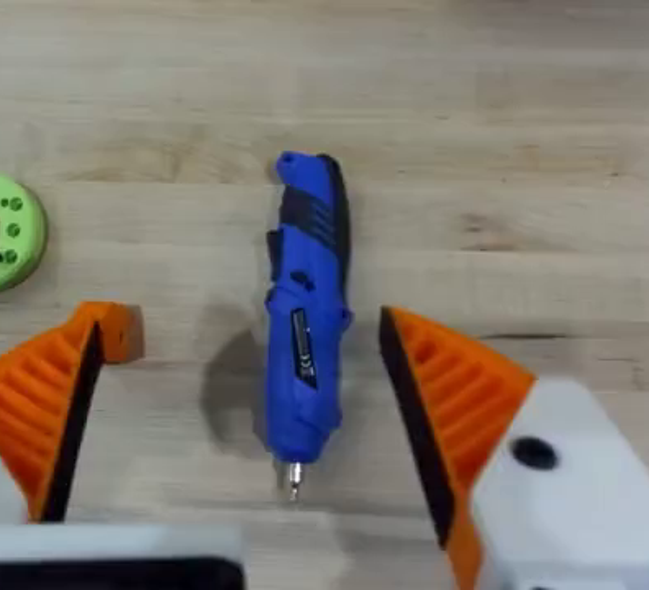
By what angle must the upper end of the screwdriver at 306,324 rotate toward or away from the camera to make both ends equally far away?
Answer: Turn it 7 deg toward the camera
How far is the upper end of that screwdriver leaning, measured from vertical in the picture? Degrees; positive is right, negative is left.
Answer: 4
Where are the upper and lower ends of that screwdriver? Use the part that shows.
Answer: 318,153 and 295,500
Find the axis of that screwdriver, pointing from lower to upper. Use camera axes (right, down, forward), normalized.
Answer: (0.06, -0.98, 0.17)
